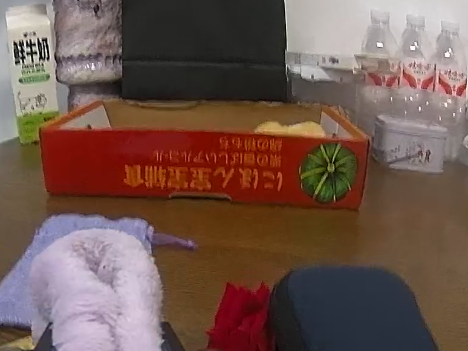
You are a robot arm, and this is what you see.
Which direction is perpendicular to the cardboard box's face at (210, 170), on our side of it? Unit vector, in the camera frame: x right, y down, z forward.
[0.00, 0.32, -0.95]

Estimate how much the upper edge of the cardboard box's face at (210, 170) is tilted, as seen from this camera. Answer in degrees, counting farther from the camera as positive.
-18

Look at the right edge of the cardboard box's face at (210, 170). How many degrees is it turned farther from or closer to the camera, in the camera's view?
3° closer to the camera

